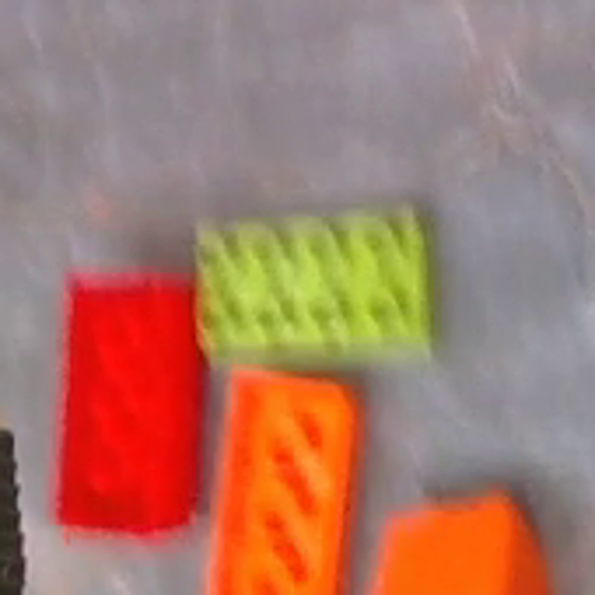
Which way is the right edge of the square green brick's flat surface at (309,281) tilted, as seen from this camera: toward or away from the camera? Toward the camera
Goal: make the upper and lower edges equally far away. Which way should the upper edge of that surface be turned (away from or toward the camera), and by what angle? Turn it 6° toward the camera
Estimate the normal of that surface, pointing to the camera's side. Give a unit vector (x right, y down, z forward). [-0.49, -0.08, -0.87]
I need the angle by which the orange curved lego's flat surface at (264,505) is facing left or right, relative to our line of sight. 25° left
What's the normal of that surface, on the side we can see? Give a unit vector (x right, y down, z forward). [-0.40, -0.05, -0.91]
